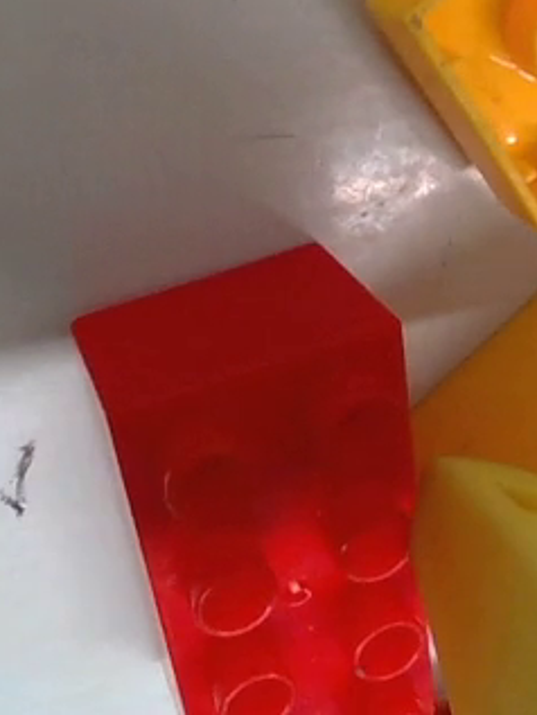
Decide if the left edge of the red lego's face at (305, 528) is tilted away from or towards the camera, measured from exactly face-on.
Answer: towards
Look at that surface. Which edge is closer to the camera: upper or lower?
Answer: upper
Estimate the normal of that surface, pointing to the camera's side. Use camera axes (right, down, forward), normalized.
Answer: x=0.33, y=0.51, z=-0.80
